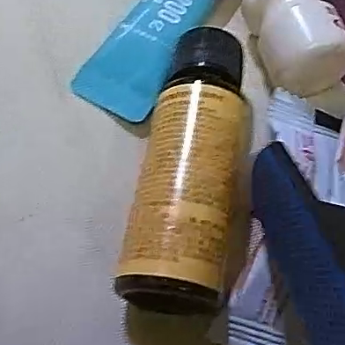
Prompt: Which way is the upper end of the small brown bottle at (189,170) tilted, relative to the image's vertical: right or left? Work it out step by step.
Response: Ends: upper (212,27); lower (160,312)
Result: Right.

